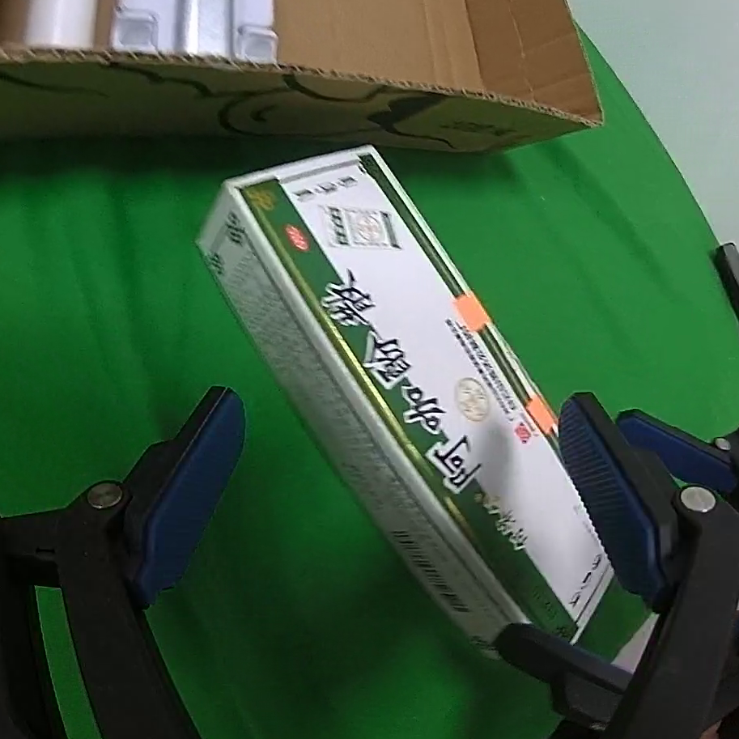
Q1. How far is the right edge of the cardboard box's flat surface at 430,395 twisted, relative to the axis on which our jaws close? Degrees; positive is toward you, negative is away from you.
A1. -33

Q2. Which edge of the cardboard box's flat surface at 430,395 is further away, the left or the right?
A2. right

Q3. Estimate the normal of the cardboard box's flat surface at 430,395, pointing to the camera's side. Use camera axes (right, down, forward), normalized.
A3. [0.51, -0.29, -0.81]

